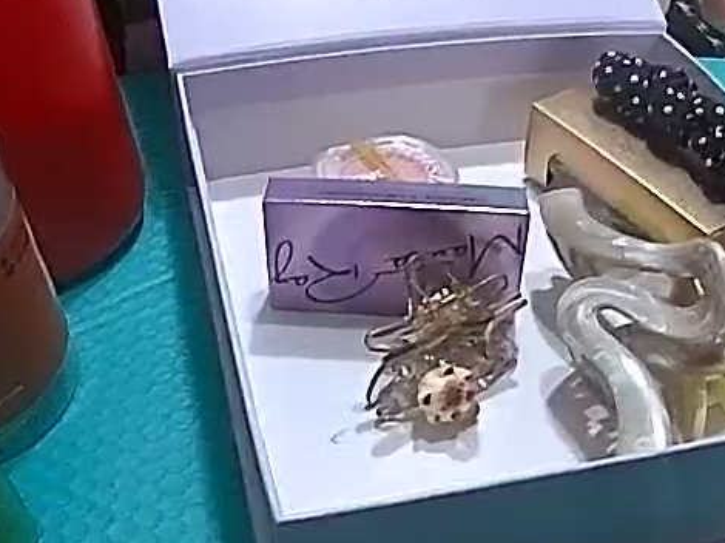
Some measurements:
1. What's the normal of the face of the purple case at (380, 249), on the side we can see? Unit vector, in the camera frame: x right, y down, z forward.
[-0.06, 0.66, -0.75]
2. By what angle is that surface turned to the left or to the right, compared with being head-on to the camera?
Left by 3°.
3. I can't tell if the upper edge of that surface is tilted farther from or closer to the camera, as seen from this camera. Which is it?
Closer.
